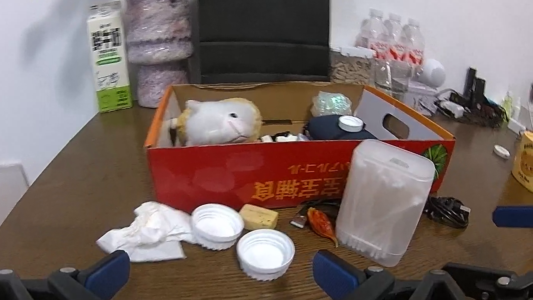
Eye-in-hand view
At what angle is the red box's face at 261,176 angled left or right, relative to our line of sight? 13° right
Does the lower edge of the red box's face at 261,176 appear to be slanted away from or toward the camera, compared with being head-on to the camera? away
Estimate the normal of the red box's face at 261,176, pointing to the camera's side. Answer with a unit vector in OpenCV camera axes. [0.21, 0.47, -0.86]
